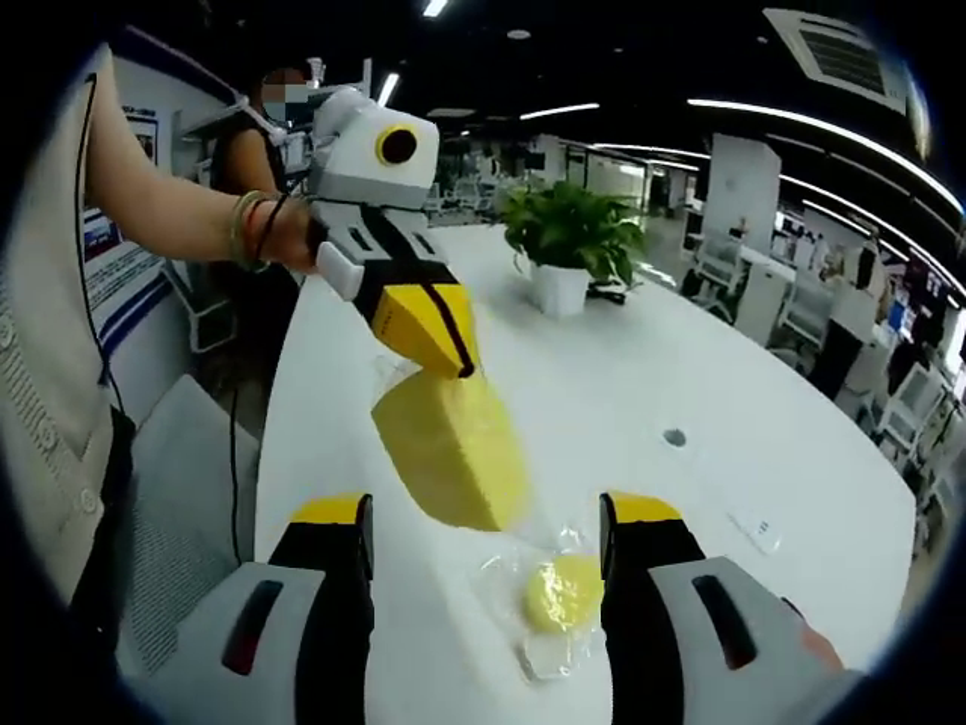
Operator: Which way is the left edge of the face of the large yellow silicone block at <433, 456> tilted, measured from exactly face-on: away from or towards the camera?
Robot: away from the camera
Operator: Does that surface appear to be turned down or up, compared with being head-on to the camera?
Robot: down
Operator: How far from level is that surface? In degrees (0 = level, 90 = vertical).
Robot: 76°
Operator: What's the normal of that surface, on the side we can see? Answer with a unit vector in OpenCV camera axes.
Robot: x=-0.63, y=0.20, z=-0.75
